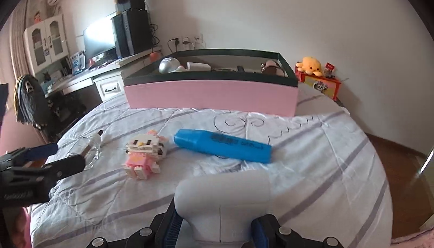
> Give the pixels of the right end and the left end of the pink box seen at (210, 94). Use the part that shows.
(296, 103) and (124, 98)
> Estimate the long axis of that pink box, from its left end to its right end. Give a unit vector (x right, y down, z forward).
[0.97, 0.08, -0.21]
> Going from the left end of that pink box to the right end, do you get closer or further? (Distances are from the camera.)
Closer.
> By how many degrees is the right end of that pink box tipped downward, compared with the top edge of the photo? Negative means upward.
2
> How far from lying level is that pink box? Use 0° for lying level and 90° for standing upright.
0°.
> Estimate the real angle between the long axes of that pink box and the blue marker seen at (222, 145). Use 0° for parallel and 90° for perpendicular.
5°.
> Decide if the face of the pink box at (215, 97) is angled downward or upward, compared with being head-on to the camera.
Downward.
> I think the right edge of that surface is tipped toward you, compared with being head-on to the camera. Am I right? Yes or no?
Yes.
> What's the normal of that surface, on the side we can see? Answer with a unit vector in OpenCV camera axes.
[-0.22, 0.51, -0.83]
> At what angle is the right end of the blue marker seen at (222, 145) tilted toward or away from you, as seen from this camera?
13° toward me.
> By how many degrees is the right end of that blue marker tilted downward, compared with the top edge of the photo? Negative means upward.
11
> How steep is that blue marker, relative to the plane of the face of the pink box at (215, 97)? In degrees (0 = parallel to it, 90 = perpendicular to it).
5°.
